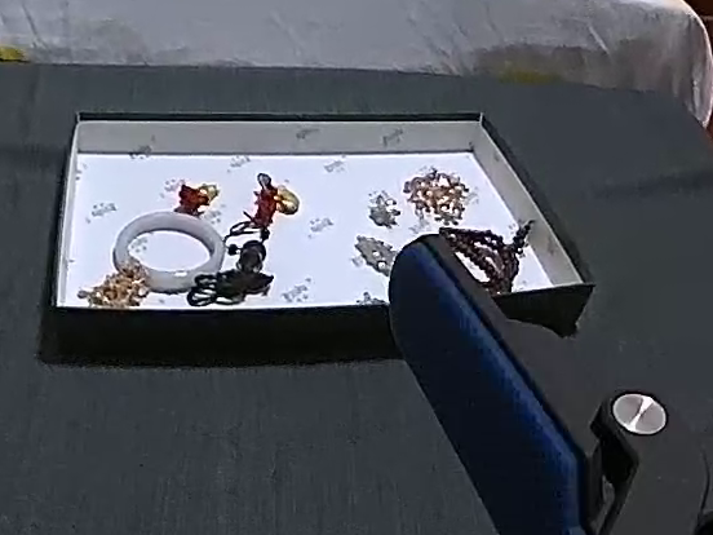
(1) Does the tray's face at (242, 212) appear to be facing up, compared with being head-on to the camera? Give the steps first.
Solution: Normal (right, down, forward): x=0.18, y=-0.75, z=-0.64
Result: yes
